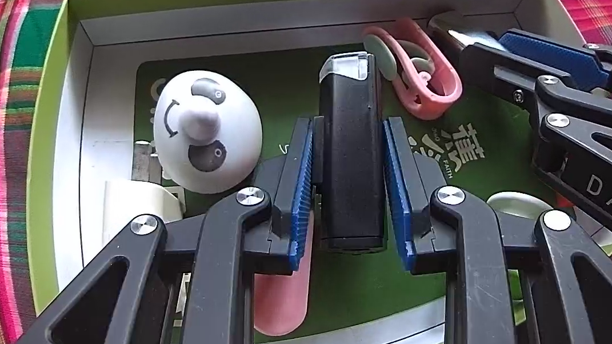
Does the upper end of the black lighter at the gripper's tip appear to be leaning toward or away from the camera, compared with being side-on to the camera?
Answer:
Away.
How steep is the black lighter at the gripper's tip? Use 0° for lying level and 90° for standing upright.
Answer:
3 degrees.
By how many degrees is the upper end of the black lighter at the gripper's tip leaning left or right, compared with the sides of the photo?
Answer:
Left by 1 degree.
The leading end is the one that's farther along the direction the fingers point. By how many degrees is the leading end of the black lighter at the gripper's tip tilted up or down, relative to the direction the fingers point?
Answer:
Up by 40 degrees.
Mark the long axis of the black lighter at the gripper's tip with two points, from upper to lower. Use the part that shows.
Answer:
(x=347, y=52) and (x=352, y=252)
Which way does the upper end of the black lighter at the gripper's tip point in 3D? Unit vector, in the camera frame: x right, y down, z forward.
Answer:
(0.03, -0.97, 0.22)
